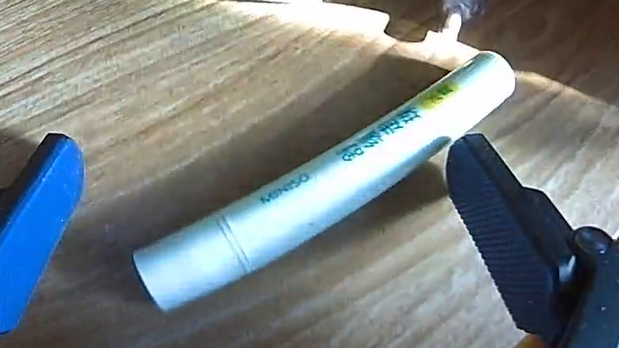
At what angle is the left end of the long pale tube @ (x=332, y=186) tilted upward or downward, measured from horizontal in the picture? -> down by 32°
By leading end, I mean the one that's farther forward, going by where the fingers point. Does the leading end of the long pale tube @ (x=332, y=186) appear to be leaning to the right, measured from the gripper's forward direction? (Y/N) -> Y
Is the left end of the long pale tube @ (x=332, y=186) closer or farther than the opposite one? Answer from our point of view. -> closer
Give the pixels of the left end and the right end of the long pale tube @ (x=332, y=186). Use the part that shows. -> (x=145, y=288) and (x=507, y=63)
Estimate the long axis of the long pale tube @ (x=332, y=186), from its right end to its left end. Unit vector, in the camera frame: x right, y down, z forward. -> x=-0.83, y=0.50, z=-0.27
